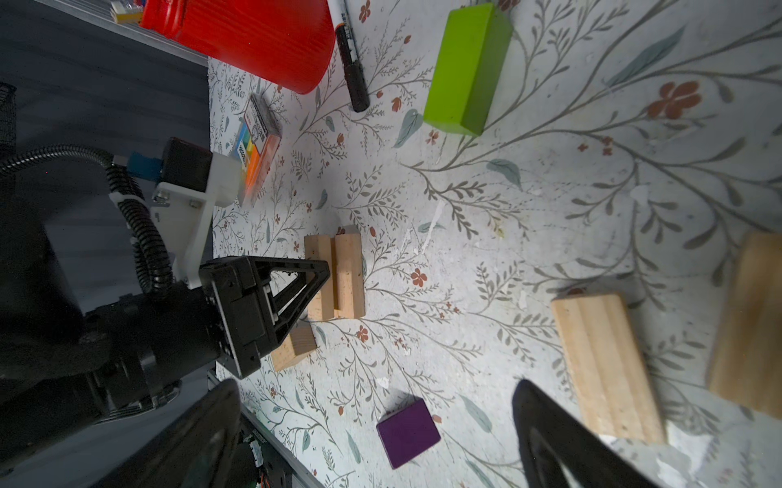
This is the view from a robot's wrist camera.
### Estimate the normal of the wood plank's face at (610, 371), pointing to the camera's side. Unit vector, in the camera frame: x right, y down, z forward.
(-0.67, 0.03, -0.74)

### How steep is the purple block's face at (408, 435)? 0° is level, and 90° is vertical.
48°

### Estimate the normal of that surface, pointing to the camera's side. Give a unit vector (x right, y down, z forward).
(-0.01, -0.41, -0.91)

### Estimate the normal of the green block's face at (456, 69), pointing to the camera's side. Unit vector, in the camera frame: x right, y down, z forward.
(-0.67, 0.02, -0.74)

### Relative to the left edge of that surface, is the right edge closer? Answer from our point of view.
yes

